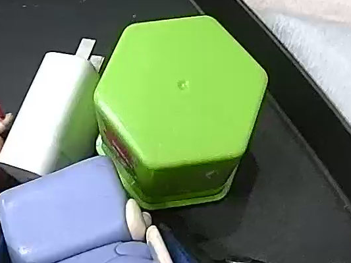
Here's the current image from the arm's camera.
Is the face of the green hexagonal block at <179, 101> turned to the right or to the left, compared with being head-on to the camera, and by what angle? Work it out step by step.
Normal (right, down, forward): [-0.01, -0.40, -0.92]
Result: 0 degrees
